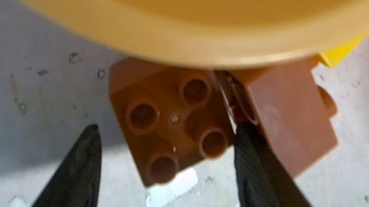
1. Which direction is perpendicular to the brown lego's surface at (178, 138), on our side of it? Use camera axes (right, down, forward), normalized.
x=0.15, y=0.40, z=-0.90
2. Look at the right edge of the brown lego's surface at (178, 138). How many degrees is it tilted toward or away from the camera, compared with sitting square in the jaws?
5 degrees away
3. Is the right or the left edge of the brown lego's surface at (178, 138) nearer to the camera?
Left
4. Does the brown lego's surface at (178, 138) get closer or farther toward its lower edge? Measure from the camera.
Farther
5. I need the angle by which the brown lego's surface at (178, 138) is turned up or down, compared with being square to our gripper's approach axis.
27 degrees up
